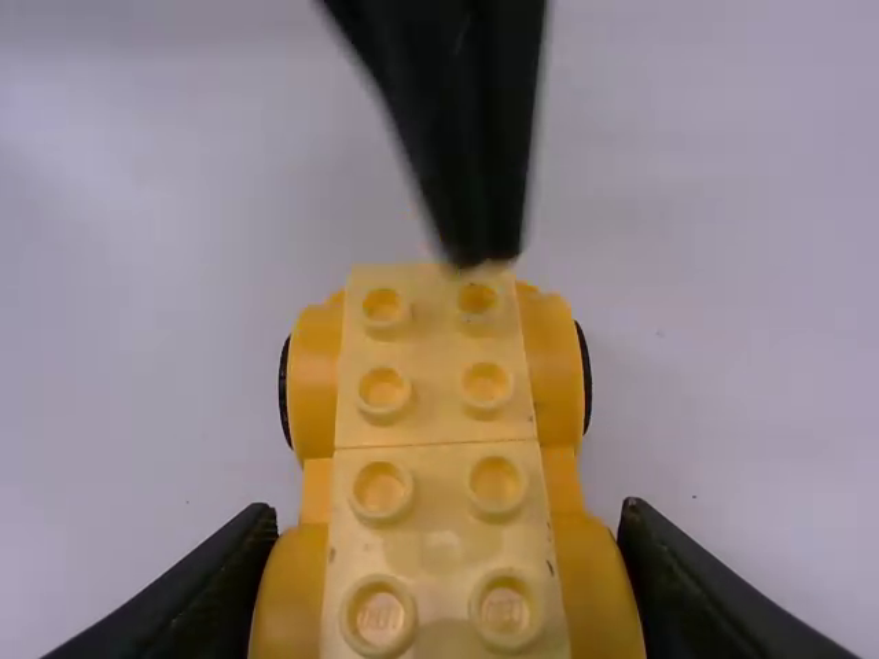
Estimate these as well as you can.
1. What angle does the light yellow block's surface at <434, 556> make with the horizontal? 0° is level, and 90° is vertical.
3 degrees.
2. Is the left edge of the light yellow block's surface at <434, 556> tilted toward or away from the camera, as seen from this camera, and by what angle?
Away from the camera by 2 degrees.
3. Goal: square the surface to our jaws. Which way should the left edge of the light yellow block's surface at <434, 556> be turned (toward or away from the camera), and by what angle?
0 degrees.
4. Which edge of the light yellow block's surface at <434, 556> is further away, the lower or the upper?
The upper edge.
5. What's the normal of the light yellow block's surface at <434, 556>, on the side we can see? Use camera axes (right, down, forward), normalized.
(-0.02, -0.53, -0.85)
